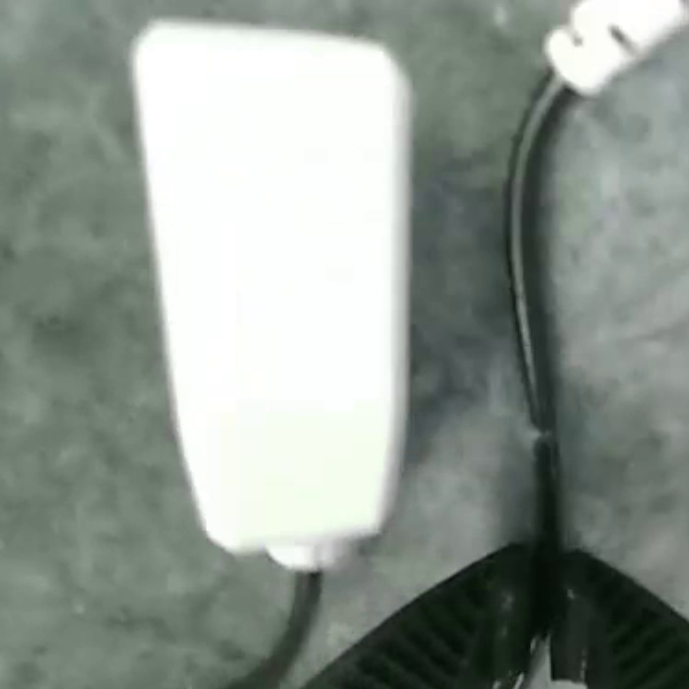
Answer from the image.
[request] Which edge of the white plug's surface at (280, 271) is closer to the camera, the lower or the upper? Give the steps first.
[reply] Normal (right, down, forward): x=0.05, y=0.32, z=-0.95
Result: the upper edge
